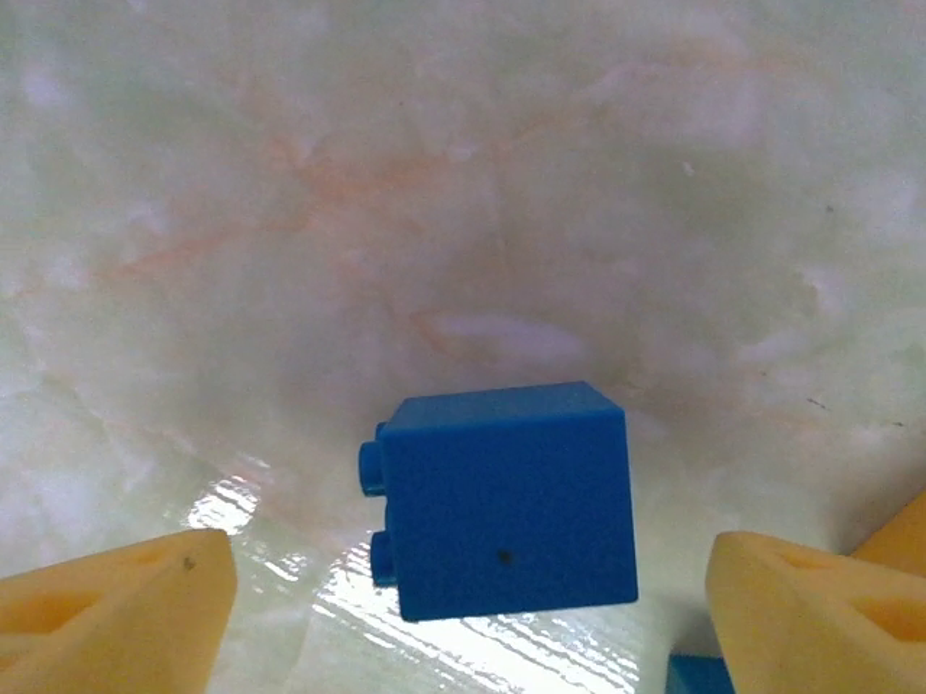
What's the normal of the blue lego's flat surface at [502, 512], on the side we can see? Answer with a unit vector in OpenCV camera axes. x=-0.03, y=0.03, z=-1.00
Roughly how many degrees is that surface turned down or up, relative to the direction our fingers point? 27° up.
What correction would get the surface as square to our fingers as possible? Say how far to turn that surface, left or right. Turn it 1° right.
